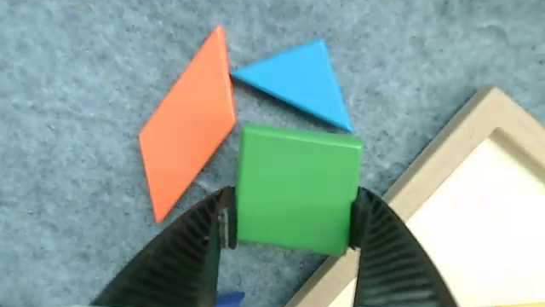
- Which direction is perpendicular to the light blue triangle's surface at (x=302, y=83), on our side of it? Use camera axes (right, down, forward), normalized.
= x=-0.07, y=0.21, z=-0.97
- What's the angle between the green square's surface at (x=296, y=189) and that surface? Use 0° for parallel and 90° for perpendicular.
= 2 degrees
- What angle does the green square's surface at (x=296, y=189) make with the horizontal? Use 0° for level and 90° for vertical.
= 2 degrees
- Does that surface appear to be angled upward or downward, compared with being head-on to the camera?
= down
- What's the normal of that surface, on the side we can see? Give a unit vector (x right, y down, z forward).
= x=-0.11, y=0.21, z=-0.97
